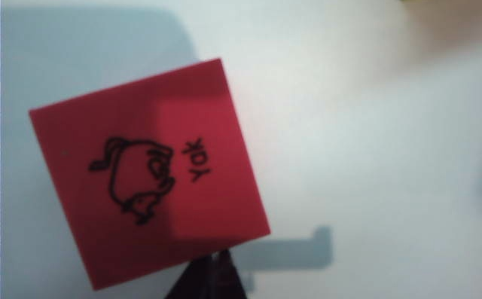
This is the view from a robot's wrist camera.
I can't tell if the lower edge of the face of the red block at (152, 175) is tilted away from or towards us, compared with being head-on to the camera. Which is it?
away
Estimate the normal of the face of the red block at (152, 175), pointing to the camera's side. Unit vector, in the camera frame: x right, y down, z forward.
[0.10, 0.20, -0.97]
